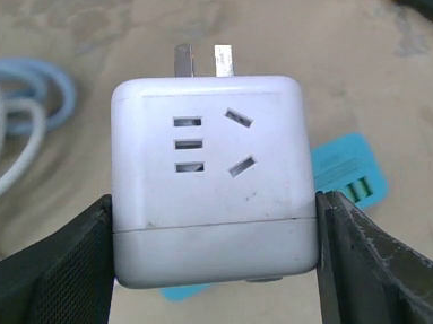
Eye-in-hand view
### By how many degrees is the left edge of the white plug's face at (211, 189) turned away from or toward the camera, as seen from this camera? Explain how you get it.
Normal (right, down, forward): (0.09, -0.18, -0.98)
Result: Toward by 4 deg.

